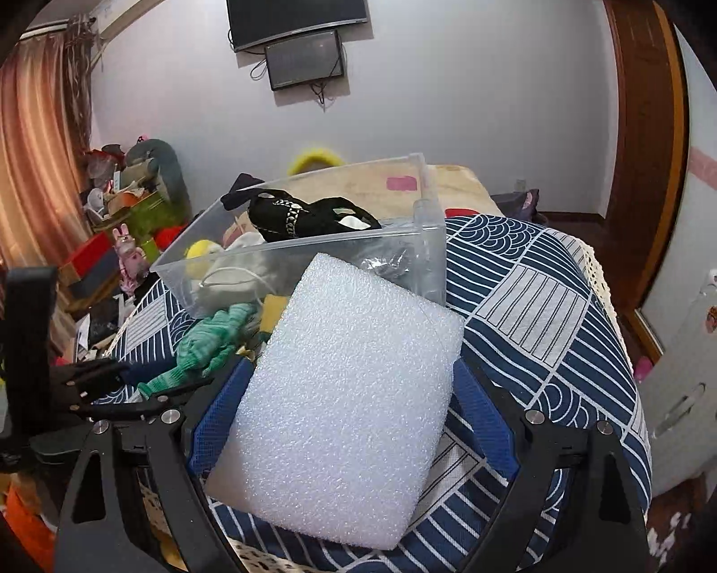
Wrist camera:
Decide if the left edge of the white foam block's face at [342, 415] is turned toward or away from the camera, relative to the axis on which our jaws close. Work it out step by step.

Normal (right, down, forward): x=0.20, y=-0.50, z=-0.84
Line between the fingertips: x=1.00, y=0.00, z=0.03
Result: Toward.

